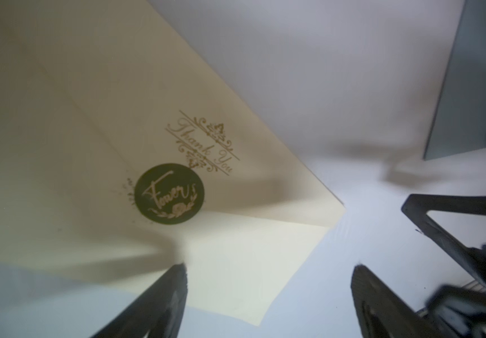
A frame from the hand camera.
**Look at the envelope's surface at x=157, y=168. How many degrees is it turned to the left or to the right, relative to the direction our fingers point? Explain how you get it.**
Normal (right, down, forward): [0.25, 0.34, -0.91]
Fingers: [0.12, -0.45, 0.88]
Result: Right by 22°

